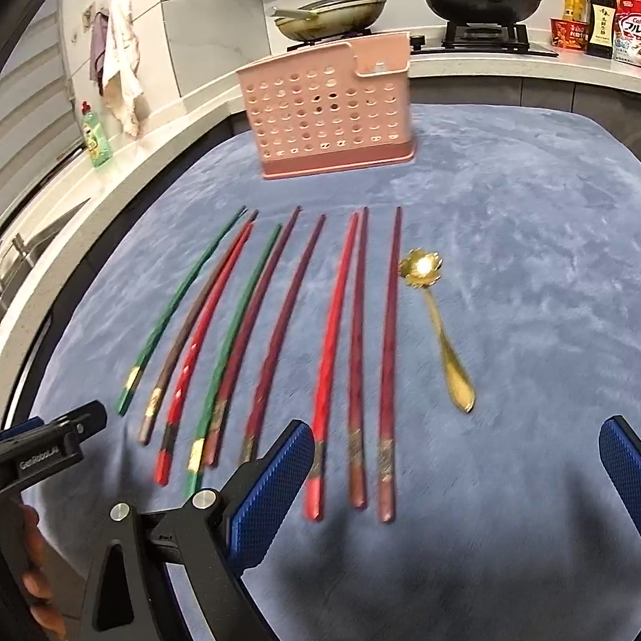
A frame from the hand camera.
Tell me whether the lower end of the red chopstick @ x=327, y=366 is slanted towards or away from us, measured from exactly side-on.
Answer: towards us
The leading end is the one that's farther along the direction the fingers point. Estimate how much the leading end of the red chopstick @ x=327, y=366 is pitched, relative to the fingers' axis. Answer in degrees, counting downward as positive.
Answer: -36
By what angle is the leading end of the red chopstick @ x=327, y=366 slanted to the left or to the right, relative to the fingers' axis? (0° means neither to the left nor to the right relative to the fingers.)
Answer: to the left by 7°
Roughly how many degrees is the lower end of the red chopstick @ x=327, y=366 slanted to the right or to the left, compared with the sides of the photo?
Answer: to the left by 8°
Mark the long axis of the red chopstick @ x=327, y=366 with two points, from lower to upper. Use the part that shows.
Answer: x=315, y=520 and x=356, y=212
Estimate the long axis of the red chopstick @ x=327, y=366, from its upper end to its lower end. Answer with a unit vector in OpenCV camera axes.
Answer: (-0.15, 0.77, -0.62)
